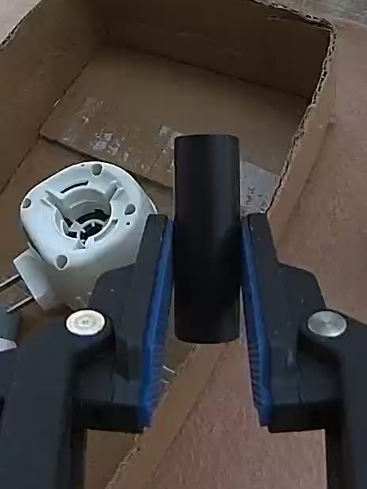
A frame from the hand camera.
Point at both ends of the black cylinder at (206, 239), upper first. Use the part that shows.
(206, 134) and (206, 344)

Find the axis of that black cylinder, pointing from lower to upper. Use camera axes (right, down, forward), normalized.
x=0.00, y=-1.00, z=-0.06

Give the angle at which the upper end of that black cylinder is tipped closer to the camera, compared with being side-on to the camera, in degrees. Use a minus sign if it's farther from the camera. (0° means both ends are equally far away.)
3

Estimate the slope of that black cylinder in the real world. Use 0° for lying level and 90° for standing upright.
23 deg

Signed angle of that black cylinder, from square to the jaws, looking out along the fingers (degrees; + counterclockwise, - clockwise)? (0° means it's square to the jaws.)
0

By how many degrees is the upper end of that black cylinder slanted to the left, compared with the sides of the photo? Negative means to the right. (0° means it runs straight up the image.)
0

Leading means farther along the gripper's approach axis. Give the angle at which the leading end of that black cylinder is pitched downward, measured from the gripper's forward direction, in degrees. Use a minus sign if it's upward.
-62

